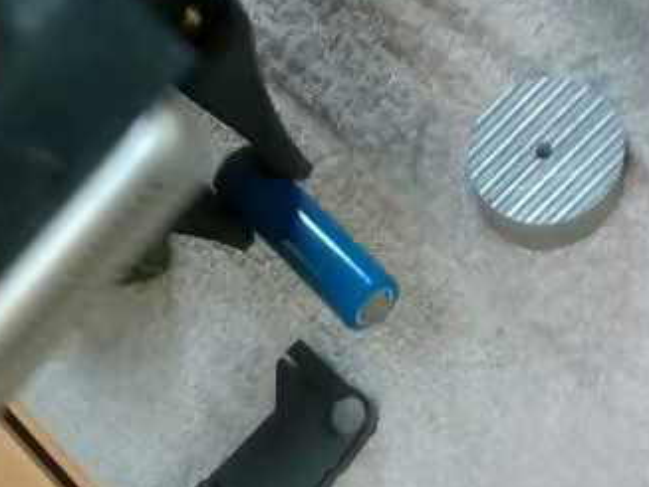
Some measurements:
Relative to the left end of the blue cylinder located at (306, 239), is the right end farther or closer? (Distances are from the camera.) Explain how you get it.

Ends: right (388, 313); left (222, 164)
Axis, left to right (right, down, forward): [0.67, 0.60, -0.44]
Result: Closer

